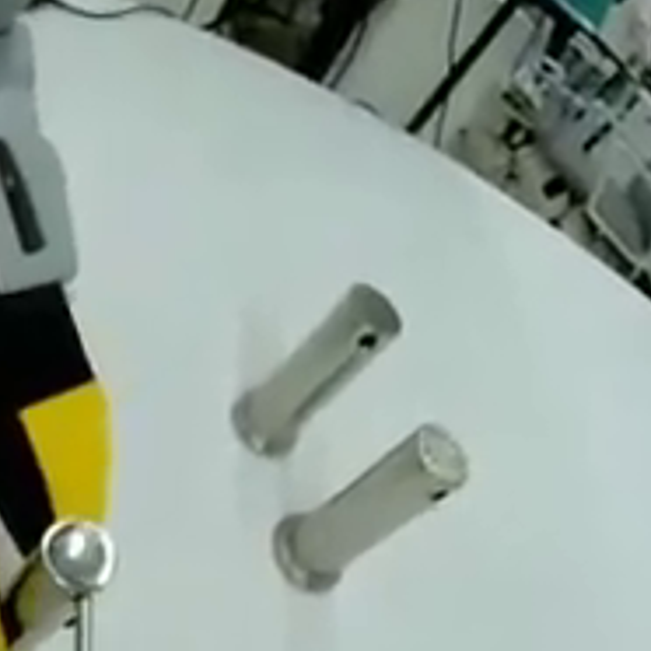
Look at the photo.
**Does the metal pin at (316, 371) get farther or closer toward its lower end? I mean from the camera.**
Farther

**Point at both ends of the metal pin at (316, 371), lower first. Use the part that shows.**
(244, 443) and (386, 299)

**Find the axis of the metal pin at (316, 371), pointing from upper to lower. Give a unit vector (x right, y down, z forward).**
x=-0.59, y=0.62, z=0.52

